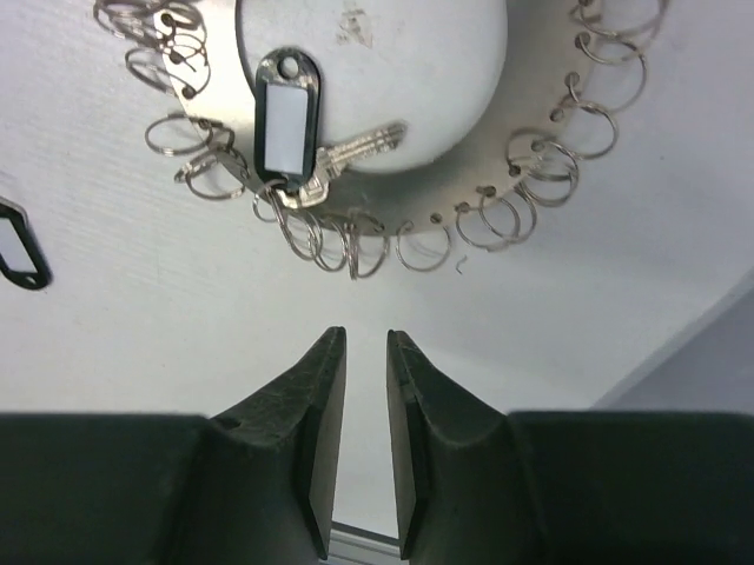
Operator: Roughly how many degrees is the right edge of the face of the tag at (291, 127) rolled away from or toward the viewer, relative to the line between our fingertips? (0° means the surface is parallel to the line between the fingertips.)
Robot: Toward by 3 degrees.
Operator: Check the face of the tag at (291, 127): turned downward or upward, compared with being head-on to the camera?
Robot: Down.
